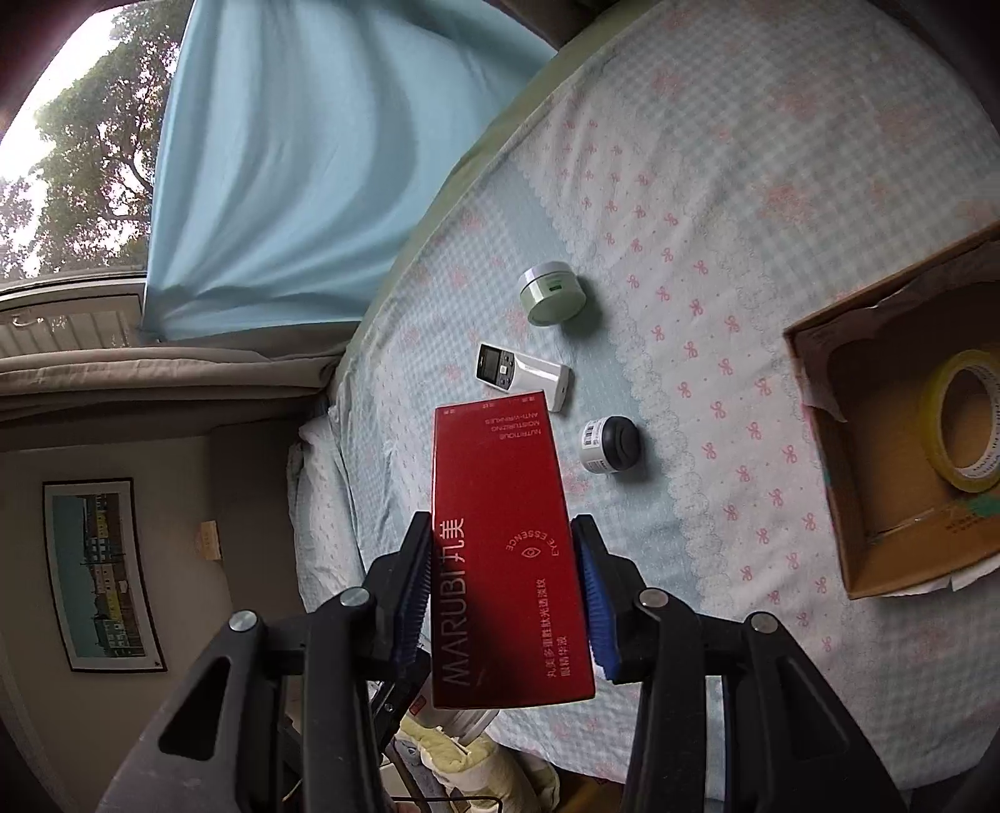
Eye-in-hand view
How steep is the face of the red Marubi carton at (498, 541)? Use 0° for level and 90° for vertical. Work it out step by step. Normal (right, down, forward): (-0.15, -0.64, -0.75)
Up: (-0.76, 0.04, -0.65)
Result: 55°.
